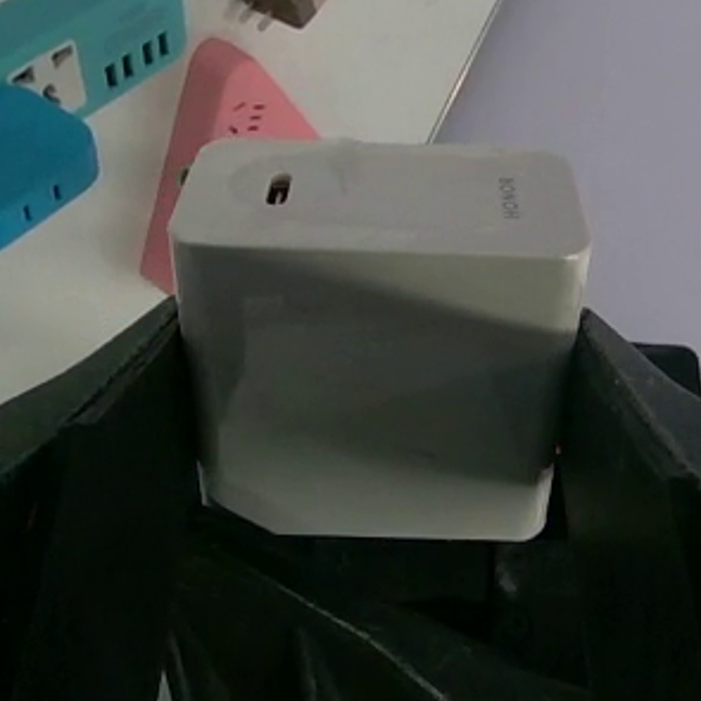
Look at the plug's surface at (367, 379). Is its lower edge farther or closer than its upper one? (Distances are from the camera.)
Farther.
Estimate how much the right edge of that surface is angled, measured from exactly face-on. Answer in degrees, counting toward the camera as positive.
3
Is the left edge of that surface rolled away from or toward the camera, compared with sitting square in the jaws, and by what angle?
1° toward the camera.
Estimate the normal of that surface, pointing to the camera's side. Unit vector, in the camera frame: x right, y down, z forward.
x=-0.05, y=0.66, z=-0.75
